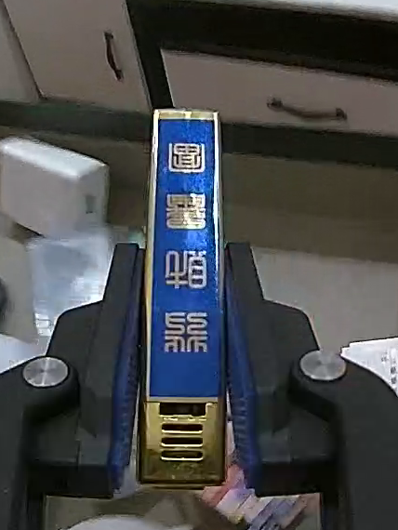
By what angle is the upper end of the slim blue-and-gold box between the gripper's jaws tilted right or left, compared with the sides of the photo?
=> Right by 2°.
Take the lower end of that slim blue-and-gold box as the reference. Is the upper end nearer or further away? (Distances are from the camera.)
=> Further away.
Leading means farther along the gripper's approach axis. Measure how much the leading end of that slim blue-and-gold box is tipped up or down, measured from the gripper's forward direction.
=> Up by 41°.
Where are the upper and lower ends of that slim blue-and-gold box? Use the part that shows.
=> 190,107 and 179,488
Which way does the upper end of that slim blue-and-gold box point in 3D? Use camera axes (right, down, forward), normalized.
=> [0.01, -0.94, 0.34]
